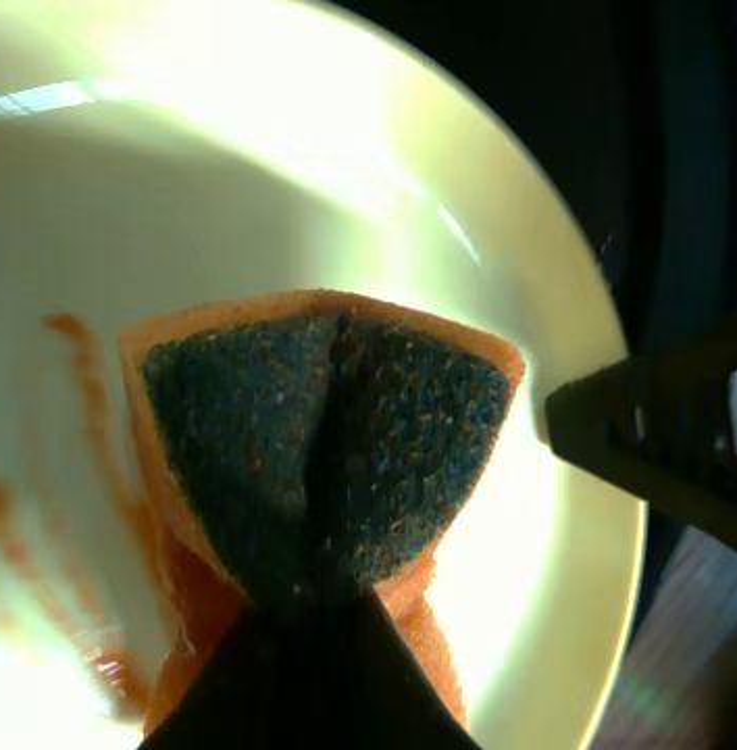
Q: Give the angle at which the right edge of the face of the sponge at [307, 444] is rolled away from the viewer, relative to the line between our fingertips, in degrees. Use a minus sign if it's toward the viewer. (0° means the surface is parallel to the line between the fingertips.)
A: 3
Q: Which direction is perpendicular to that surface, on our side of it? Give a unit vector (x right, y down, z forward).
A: [0.14, -0.12, -0.98]
